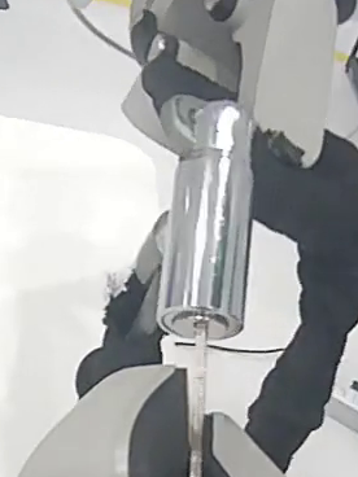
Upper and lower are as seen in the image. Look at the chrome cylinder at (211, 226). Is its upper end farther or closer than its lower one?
farther
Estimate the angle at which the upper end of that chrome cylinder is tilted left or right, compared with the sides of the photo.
right by 6°
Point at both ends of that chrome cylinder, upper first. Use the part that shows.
(224, 102) and (199, 340)
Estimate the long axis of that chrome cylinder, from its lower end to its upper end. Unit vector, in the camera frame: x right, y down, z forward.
[0.11, -0.88, 0.46]
